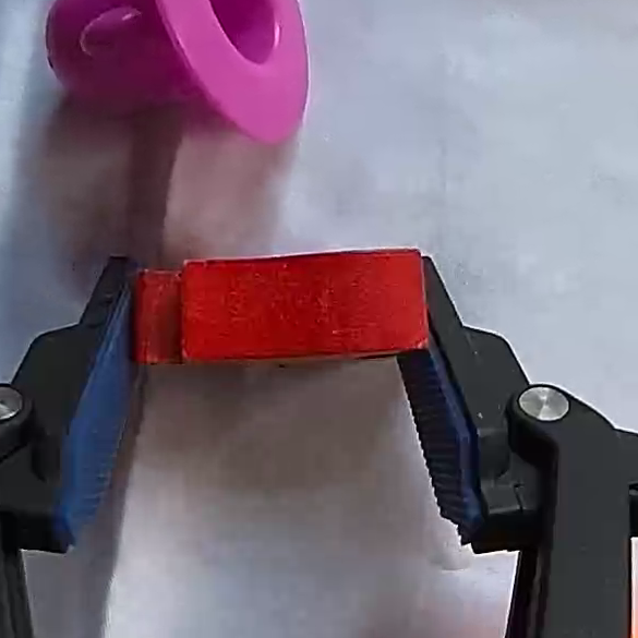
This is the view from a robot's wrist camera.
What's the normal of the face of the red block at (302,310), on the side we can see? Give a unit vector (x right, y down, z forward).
[0.02, -0.10, -1.00]
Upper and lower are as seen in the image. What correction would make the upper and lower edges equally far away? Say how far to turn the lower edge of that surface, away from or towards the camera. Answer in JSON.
{"turn": "away", "degrees": 6}
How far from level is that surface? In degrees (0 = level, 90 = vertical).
2°
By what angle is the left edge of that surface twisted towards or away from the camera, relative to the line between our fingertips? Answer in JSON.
{"direction": "away", "degrees": 3}
